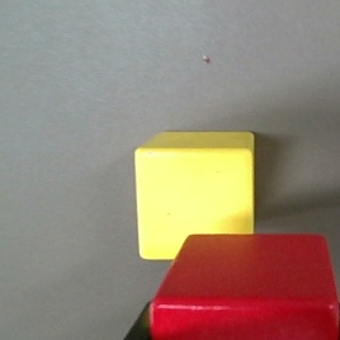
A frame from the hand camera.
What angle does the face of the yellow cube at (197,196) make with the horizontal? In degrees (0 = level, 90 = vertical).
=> 2°.
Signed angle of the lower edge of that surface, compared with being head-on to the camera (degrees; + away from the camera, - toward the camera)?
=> 18
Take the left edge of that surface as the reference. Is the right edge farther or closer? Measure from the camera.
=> Closer.
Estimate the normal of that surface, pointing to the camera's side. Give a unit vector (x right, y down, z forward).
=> [-0.22, 0.25, -0.94]
